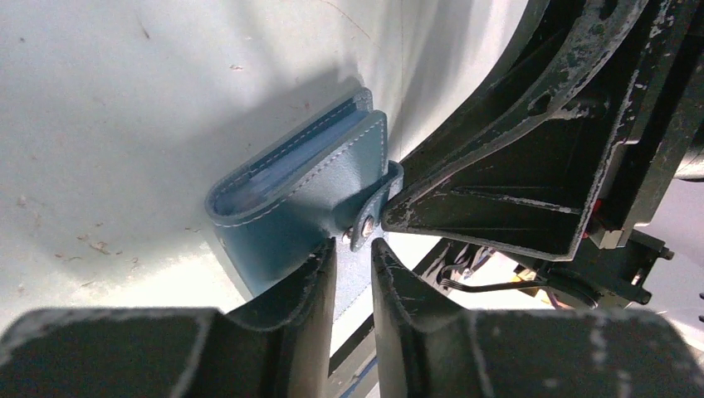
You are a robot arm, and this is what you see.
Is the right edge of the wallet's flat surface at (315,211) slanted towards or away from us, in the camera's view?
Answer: away from us
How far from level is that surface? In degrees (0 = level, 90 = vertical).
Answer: 2°
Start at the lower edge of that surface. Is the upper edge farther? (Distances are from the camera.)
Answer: no
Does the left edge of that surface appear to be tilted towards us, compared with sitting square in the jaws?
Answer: yes
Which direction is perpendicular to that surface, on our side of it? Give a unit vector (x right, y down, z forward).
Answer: x=0.74, y=0.41, z=-0.53
